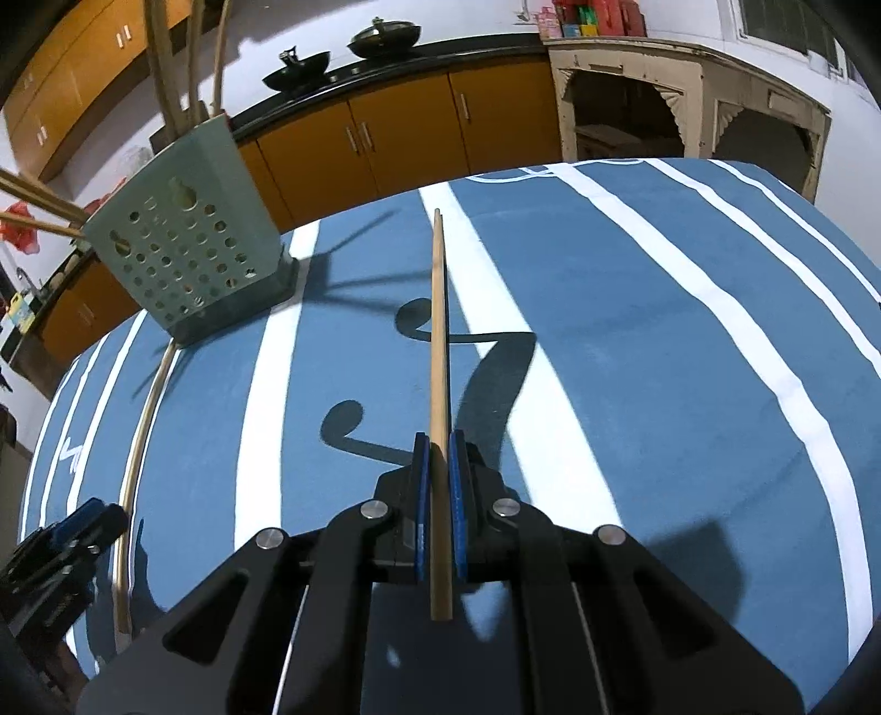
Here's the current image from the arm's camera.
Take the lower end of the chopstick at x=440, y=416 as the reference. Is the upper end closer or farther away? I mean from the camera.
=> farther away
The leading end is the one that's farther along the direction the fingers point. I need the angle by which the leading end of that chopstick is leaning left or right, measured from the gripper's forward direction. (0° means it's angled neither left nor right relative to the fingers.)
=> 1 degree left
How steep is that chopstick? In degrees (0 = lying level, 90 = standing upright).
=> 5 degrees
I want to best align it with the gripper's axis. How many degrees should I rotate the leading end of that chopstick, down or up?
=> turn it 30 degrees down
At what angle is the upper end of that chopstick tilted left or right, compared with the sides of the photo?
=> 1 degree left
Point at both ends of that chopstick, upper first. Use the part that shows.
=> x=437, y=209 and x=443, y=620
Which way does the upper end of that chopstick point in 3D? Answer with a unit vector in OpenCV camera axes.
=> (-0.01, -0.71, 0.71)
